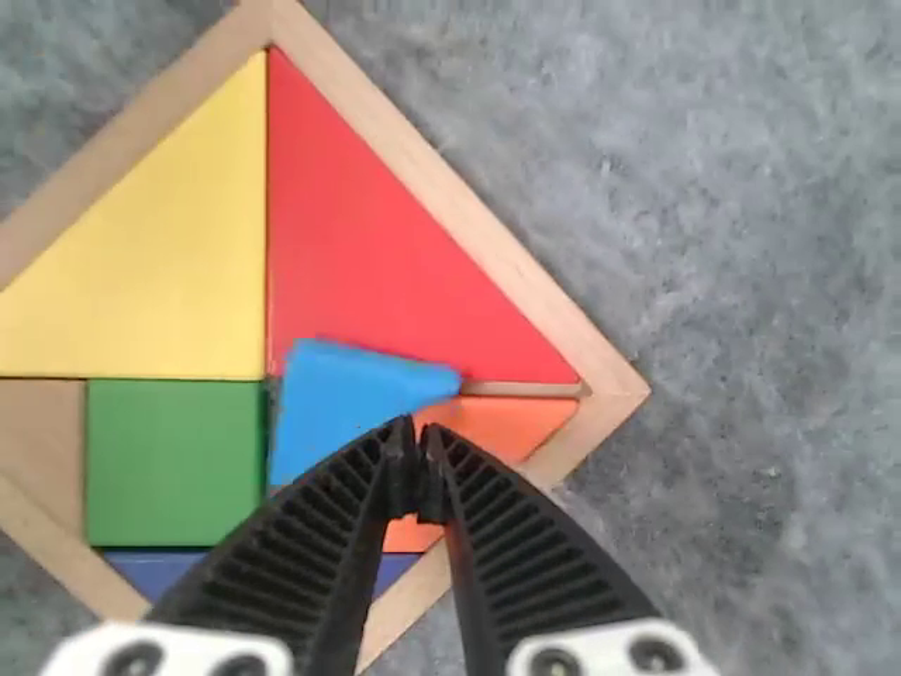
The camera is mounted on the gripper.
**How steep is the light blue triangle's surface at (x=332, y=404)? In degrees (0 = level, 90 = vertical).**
8 degrees.

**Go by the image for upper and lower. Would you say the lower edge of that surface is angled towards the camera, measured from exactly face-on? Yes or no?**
No.

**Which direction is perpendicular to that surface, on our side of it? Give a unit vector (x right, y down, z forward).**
[0.00, 0.12, -0.99]

